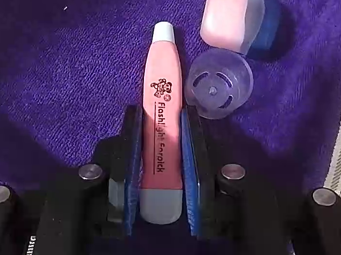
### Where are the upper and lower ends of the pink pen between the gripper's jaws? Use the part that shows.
(164, 21) and (161, 224)

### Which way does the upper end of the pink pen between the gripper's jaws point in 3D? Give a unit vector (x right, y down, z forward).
(0.00, -0.97, 0.24)

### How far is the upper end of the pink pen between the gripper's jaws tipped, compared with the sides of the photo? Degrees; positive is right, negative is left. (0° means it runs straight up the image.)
1

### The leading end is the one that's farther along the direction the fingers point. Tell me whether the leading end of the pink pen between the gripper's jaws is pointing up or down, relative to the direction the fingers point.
up

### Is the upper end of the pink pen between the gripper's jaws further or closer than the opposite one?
further

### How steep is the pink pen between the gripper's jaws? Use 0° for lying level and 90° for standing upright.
5°

